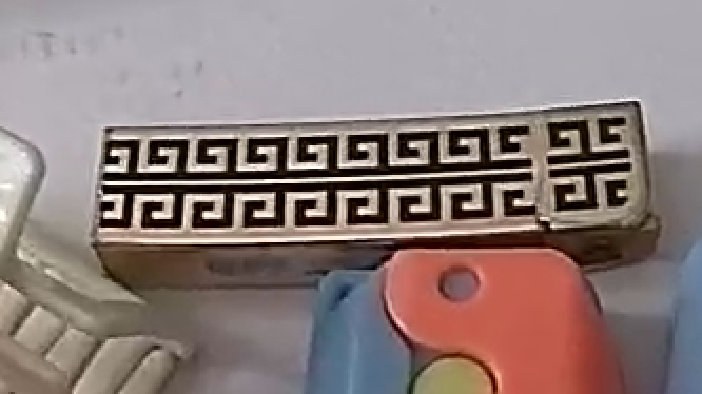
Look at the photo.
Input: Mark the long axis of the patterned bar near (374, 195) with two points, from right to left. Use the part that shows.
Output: (652, 157) and (95, 219)
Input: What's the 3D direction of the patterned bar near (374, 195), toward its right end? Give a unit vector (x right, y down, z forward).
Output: x=0.99, y=-0.10, z=-0.04
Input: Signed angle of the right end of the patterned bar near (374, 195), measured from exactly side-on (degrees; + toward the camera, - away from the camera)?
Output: 1
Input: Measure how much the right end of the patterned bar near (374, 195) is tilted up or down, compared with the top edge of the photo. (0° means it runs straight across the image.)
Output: 6 degrees up
